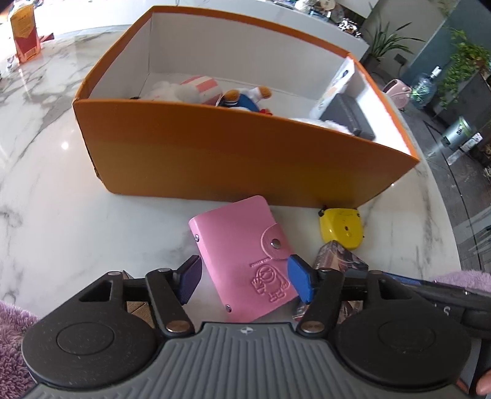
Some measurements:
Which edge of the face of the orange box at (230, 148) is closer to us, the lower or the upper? the upper edge
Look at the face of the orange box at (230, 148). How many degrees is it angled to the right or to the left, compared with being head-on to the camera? 3° to the right
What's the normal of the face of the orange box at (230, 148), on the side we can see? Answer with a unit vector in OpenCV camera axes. x=0.07, y=0.88, z=-0.46
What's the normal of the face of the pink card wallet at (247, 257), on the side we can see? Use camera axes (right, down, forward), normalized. x=0.21, y=-0.44, z=-0.87
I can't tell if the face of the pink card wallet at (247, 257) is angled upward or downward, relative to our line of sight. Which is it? upward
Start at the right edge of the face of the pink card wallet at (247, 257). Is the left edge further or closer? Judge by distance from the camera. closer
